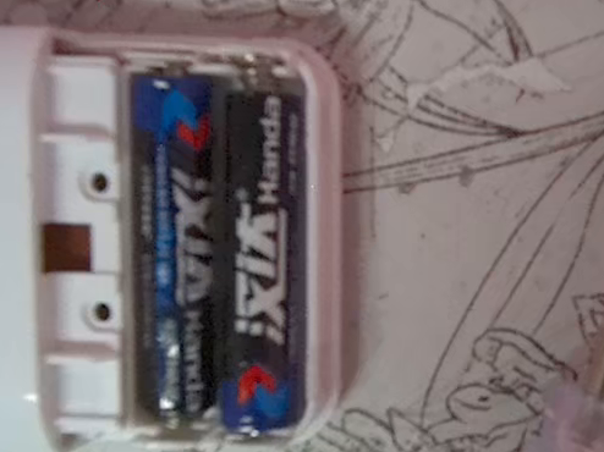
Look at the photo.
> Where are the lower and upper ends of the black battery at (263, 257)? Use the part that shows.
(262, 435) and (264, 80)
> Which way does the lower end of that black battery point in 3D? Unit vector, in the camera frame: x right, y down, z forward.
(-0.01, 1.00, 0.02)
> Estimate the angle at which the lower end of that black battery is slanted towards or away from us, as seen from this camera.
Away from us by 3°.
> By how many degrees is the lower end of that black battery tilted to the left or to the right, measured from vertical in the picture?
0°.
